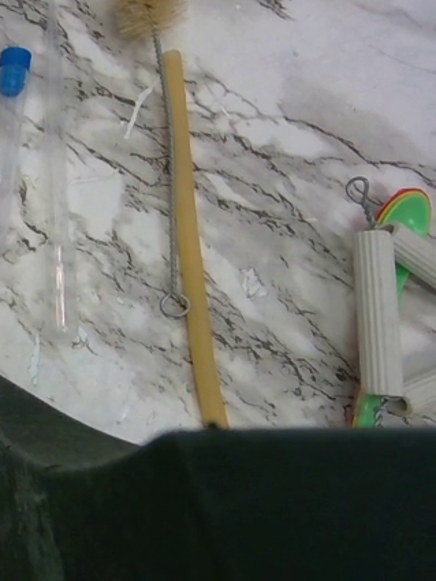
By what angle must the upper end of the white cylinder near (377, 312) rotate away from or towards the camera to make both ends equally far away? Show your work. Ends: upper (373, 230); lower (383, 395)
Axis, lower to upper (right, down, forward): x=0.01, y=-0.99, z=0.16
Result: Turn it 8° towards the camera.
